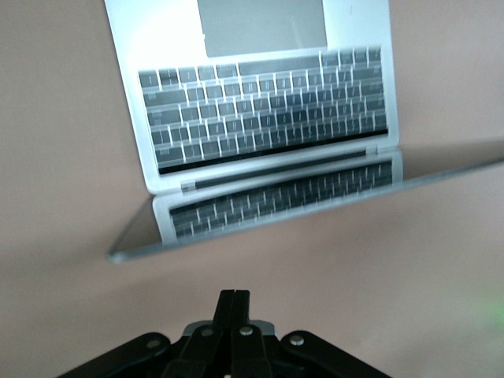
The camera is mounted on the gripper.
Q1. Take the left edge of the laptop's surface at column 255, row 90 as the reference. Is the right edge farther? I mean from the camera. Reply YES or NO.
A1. YES

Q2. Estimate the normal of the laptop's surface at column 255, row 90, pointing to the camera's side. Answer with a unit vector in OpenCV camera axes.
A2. (0.26, 0.14, -0.96)

